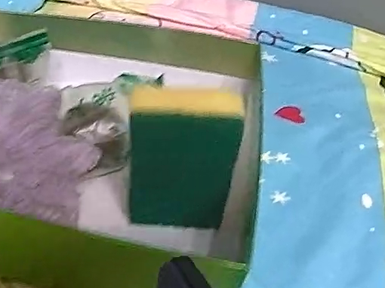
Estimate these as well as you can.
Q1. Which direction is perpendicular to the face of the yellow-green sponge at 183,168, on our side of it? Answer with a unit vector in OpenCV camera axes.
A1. (0.01, 0.64, -0.77)

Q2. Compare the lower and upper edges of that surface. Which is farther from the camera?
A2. Lower.

